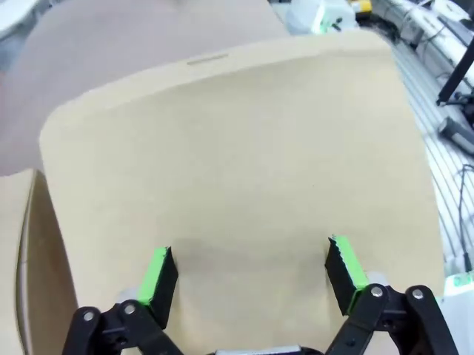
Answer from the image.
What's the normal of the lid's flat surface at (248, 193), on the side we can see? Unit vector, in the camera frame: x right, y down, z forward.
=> [0.00, -0.01, -1.00]
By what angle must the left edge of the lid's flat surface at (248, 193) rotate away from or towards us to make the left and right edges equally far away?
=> turn it 3 deg away from us
